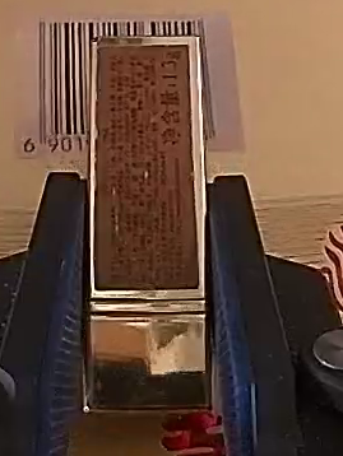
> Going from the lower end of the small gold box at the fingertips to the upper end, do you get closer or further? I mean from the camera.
Further
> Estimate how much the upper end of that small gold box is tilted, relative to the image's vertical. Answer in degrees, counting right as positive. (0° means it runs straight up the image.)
-1
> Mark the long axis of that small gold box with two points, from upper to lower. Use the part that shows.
<143, 37> and <150, 411>
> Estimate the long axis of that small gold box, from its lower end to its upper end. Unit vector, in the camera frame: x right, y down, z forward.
(-0.03, -0.94, 0.35)
